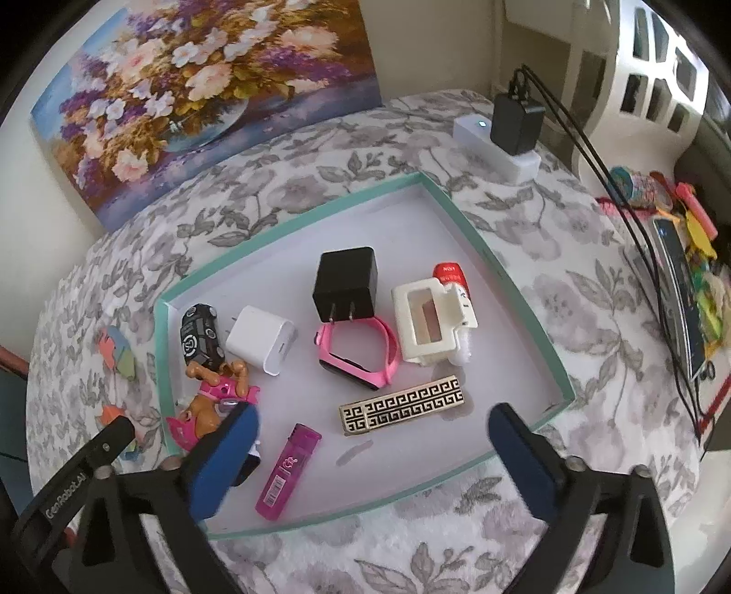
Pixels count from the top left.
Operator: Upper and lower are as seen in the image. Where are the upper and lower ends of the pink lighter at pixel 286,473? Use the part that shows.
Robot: 309,428 and 263,517
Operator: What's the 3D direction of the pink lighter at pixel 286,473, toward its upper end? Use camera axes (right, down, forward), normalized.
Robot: (0.45, -0.83, 0.33)
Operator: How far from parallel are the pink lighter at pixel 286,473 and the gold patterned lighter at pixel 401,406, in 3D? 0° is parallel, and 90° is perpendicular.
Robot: 48°
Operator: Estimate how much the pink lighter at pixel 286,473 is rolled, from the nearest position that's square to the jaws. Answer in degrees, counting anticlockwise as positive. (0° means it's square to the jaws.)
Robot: -30
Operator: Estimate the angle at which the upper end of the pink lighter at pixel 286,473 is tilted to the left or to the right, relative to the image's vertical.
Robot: 27° right
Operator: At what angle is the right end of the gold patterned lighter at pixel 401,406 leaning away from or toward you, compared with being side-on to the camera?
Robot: 1° away
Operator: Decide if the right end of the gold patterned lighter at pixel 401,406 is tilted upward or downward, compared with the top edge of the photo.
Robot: up
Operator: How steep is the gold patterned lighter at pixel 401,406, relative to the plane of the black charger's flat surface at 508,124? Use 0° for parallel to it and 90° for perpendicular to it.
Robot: 75°
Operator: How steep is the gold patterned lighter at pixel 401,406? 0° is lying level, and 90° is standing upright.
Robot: 1°
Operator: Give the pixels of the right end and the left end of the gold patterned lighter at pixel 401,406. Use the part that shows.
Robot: 460,387 and 341,423
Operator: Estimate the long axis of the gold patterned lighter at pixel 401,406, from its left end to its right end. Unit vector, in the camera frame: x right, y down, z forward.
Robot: (0.96, -0.28, 0.00)
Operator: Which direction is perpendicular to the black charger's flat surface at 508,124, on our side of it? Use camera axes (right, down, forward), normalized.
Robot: (-0.85, 0.52, -0.08)
